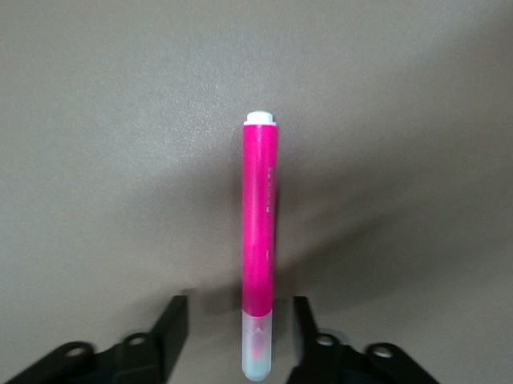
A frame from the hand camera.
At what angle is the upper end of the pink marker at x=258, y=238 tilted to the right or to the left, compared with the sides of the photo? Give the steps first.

Ends: upper x=259, y=111; lower x=257, y=380
Result: 0°

